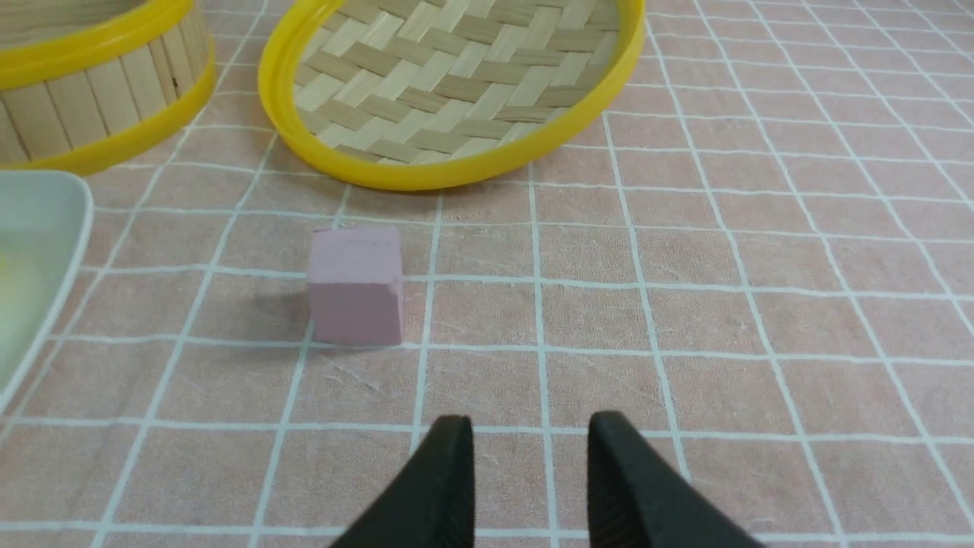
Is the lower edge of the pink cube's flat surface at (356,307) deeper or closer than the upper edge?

Deeper.

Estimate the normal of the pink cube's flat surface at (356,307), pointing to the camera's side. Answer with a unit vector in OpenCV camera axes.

[0.00, 0.68, -0.73]

